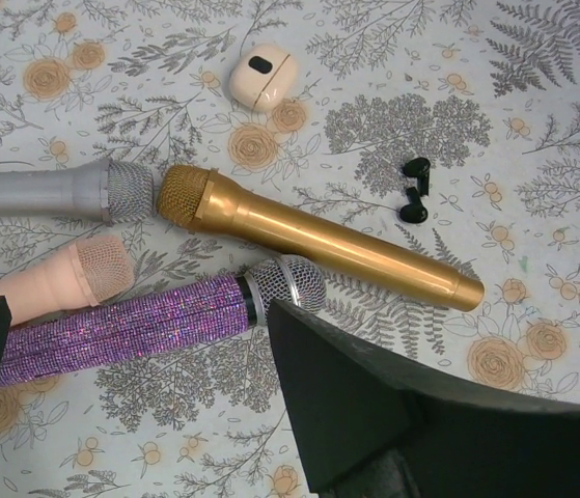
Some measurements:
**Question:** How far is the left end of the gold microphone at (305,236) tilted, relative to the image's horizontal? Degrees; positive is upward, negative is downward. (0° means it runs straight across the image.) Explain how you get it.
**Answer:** Ends: left (161,185); right (481,299)
Result: 20

